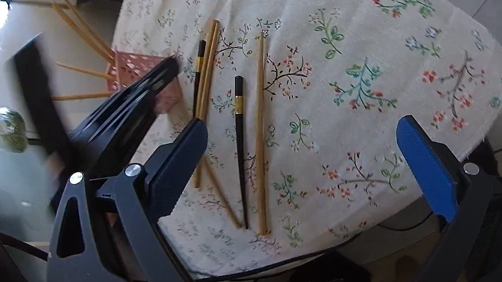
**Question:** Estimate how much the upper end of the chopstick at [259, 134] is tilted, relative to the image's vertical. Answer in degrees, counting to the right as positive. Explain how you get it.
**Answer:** Ends: upper [261, 32]; lower [263, 235]
Result: 0

